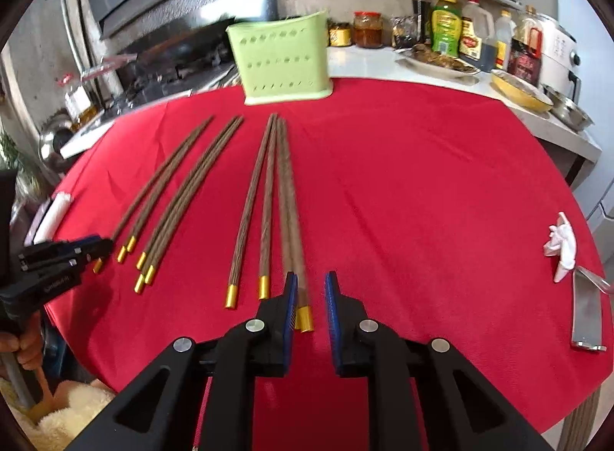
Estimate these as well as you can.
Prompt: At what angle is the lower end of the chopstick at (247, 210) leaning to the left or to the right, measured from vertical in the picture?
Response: To the left by 13 deg.

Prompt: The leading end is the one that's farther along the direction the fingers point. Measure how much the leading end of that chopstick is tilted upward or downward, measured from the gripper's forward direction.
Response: Upward by 37 deg.

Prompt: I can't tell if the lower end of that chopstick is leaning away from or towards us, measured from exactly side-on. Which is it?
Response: Towards us.

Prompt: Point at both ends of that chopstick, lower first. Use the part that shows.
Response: (229, 309) and (273, 113)

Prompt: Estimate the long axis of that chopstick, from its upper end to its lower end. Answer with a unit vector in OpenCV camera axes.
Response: x=-0.01, y=0.80, z=-0.60

